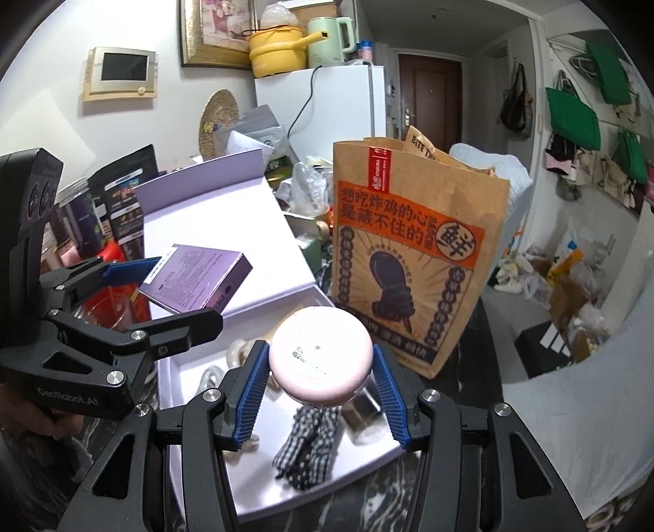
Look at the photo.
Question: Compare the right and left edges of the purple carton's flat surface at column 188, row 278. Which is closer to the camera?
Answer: The right edge

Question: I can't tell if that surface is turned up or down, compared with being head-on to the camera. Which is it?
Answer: Up

